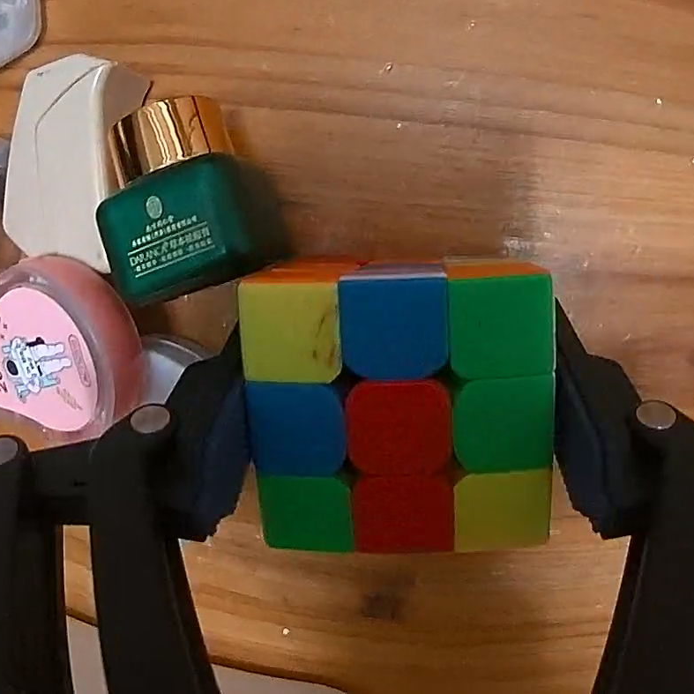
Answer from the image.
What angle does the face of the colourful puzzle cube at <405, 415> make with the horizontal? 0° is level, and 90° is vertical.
1 deg
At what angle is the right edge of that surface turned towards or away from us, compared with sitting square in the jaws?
towards us by 2 deg
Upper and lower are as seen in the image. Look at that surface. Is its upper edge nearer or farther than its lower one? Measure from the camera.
nearer
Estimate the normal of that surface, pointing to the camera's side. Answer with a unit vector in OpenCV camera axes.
[-0.14, 0.22, -0.97]
